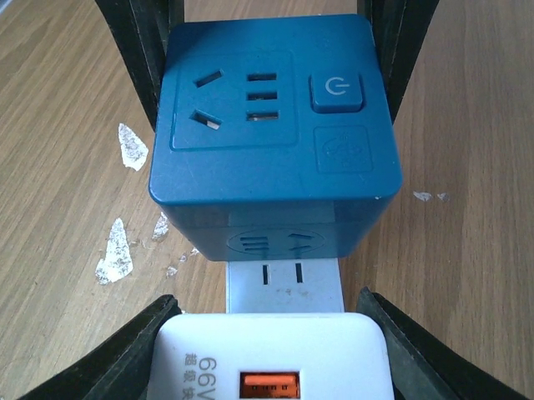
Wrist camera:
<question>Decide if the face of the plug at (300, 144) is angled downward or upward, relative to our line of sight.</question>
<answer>up</answer>
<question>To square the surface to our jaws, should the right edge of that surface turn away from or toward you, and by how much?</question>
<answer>turn it away from me by 2 degrees</answer>
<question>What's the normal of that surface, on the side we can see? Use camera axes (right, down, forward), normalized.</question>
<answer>(-0.05, -0.37, -0.93)</answer>
